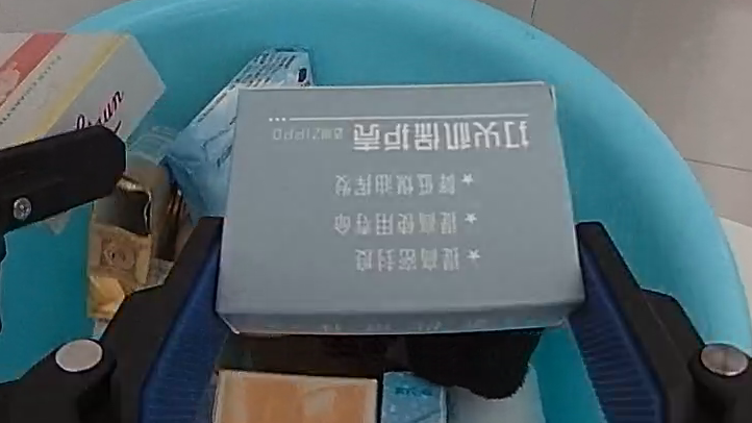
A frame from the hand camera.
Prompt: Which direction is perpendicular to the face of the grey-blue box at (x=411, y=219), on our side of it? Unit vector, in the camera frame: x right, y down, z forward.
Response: x=-0.04, y=-0.38, z=-0.92

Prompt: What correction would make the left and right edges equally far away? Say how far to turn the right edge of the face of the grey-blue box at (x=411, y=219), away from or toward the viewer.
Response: 0°

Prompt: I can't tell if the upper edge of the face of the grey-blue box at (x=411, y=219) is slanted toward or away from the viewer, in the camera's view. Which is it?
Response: Away

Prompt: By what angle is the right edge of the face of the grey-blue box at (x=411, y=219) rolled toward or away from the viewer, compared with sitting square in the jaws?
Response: 1° toward

